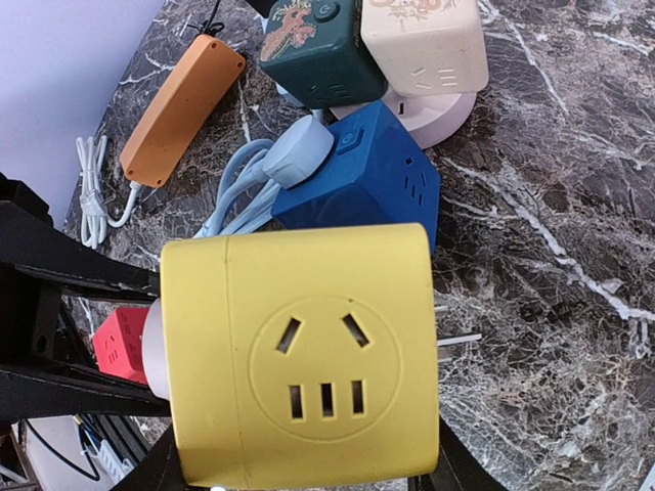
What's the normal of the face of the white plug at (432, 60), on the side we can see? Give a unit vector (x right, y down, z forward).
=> (0.00, 0.97, -0.23)
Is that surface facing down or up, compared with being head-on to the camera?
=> down
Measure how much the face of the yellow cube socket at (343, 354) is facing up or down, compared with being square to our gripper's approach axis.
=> 35° up
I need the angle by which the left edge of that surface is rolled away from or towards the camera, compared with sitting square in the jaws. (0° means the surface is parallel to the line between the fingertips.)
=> 2° towards
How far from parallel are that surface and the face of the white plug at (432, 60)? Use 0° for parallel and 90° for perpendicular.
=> 86°
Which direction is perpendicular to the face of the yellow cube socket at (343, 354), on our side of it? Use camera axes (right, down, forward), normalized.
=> (0.06, -0.16, -0.99)
